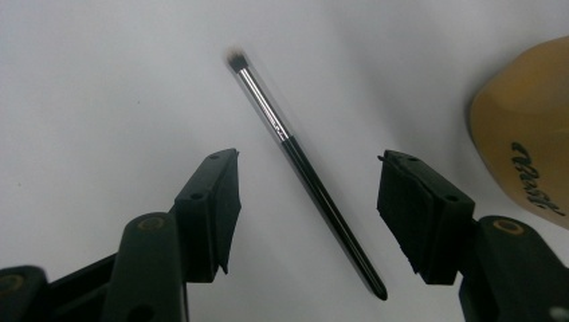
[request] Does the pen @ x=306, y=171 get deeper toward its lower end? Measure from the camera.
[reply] yes
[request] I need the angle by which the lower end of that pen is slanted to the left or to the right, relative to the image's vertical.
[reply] 32 deg right
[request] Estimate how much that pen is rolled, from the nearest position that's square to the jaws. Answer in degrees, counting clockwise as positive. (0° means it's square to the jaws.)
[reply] -33
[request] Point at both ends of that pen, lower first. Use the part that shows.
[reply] x=385, y=299 and x=231, y=52
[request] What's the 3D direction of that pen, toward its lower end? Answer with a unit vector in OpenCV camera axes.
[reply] (0.53, 0.84, 0.09)
